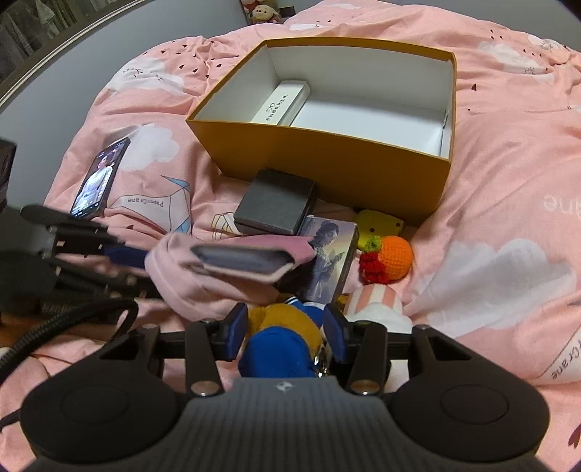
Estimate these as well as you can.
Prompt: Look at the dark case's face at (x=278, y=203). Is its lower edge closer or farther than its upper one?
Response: Closer.

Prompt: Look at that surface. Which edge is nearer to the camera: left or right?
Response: Right.

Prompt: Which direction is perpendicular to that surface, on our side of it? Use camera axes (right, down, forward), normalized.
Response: [-0.18, -0.48, -0.86]

